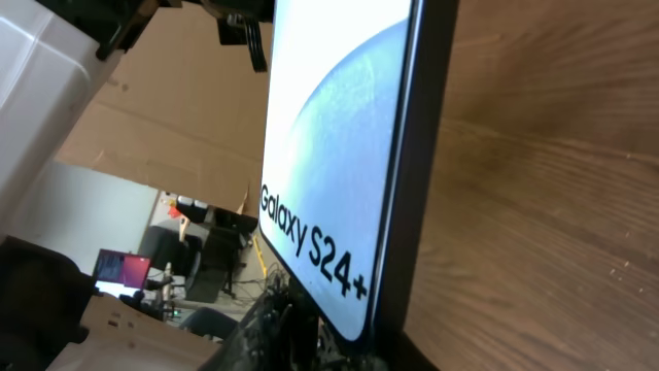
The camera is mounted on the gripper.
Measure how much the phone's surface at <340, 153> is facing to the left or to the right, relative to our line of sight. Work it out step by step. Normal (right, down, forward): (-0.89, -0.04, -0.46)
Result: Left by 61 degrees.
